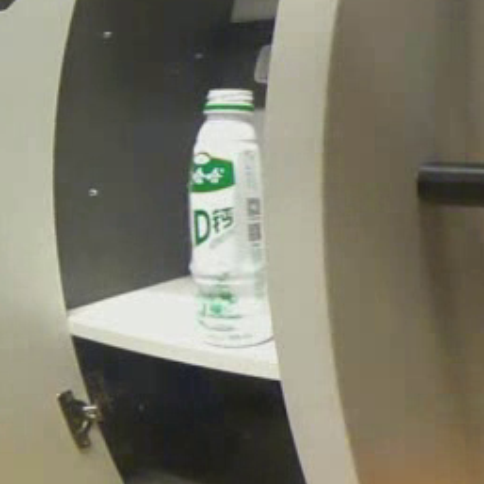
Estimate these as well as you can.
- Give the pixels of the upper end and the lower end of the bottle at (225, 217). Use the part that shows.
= (233, 88) and (234, 346)
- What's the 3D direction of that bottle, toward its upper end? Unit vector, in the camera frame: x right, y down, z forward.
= [-0.02, -1.00, -0.06]
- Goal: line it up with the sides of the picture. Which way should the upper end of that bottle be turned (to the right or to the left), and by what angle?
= 0°
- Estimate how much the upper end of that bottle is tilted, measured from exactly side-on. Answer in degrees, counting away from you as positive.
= -1
